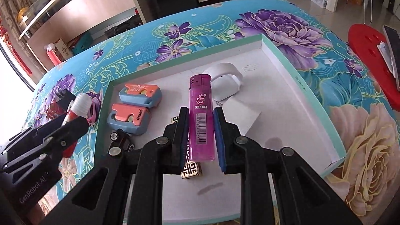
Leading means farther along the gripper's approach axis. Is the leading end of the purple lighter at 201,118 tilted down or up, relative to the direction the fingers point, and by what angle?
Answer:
34° up.
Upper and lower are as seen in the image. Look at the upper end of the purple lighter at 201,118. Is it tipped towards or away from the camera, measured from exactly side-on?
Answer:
Away.
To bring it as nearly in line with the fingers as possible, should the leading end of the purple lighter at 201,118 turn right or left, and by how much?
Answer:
0°.
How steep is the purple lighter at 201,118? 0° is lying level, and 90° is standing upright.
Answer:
1°.
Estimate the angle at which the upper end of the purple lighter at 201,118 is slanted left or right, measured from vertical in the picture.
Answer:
0°.
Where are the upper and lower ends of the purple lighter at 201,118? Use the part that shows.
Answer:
201,74 and 201,161
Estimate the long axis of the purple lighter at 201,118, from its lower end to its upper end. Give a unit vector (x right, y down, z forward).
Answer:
x=0.00, y=-0.90, z=0.44
